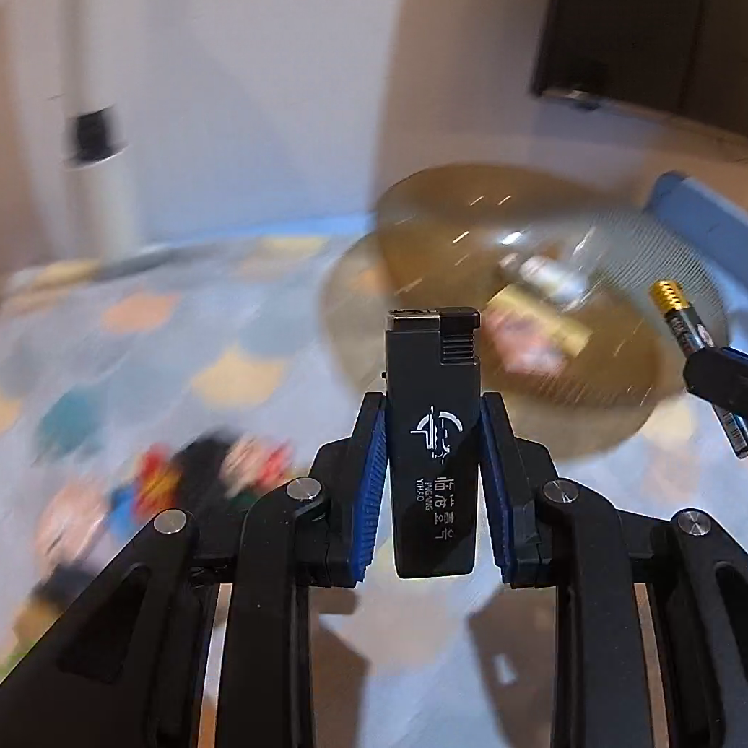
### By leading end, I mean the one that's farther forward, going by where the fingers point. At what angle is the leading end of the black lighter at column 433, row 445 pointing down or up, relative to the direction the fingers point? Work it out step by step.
Ends: upper column 434, row 309; lower column 432, row 579
Axis, lower to upper (right, down, forward): x=0.01, y=-1.00, z=-0.03
Fingers: x=0.11, y=-0.44, z=0.89
Result: 66 deg up.

